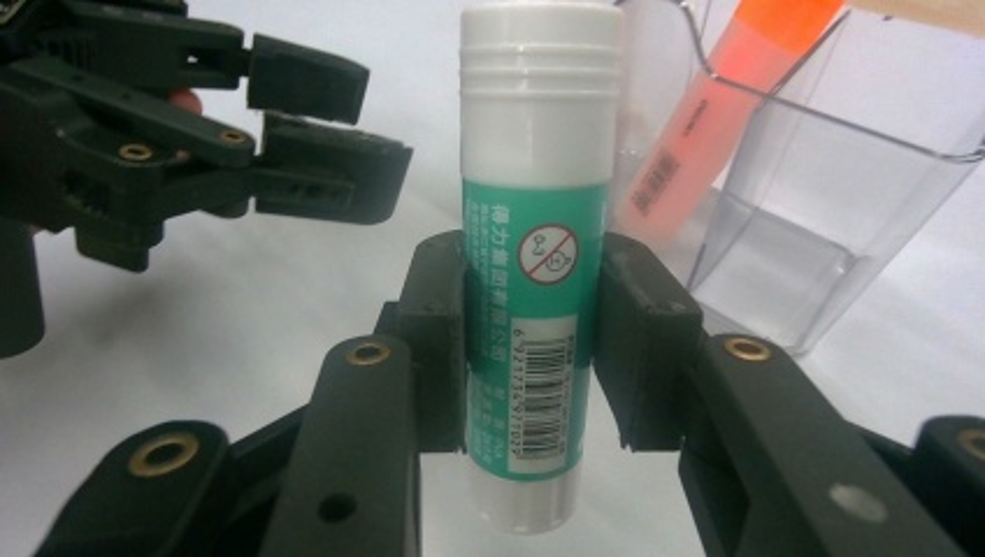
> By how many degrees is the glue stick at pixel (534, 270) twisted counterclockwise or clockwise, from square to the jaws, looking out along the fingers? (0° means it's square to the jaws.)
0 degrees
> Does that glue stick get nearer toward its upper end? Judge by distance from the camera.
Yes
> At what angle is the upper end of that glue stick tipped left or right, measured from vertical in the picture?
2 degrees right
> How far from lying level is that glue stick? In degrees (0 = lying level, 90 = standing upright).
50 degrees
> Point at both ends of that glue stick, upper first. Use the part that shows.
(543, 0) and (525, 533)
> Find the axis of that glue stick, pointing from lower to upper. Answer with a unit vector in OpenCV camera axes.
(0.01, -0.97, -0.23)
